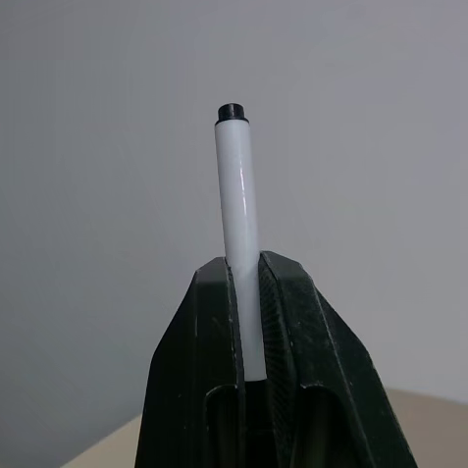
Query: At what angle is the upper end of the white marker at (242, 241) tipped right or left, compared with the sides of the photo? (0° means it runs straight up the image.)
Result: left by 5 degrees
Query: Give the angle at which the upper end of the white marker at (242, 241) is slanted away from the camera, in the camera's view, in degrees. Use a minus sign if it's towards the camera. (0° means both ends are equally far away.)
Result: 17
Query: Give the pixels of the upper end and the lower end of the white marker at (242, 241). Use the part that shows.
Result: (229, 104) and (254, 380)
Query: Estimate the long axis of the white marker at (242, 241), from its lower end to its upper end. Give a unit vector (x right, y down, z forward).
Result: (-0.08, -0.96, 0.28)
